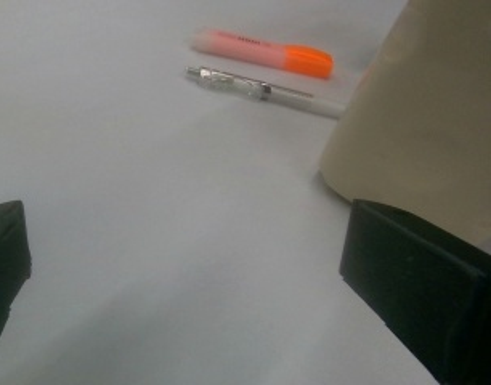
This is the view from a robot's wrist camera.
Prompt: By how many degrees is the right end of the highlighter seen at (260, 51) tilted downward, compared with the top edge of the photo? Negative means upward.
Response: 12

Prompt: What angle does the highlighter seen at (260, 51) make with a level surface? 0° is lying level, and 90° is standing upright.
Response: 0 deg

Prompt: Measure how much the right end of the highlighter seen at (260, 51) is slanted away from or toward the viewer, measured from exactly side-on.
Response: away by 7 deg

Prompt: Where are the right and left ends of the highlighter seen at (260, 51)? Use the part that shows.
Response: (332, 66) and (192, 37)

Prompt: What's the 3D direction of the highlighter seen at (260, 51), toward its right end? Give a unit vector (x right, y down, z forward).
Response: (0.95, 0.24, 0.18)

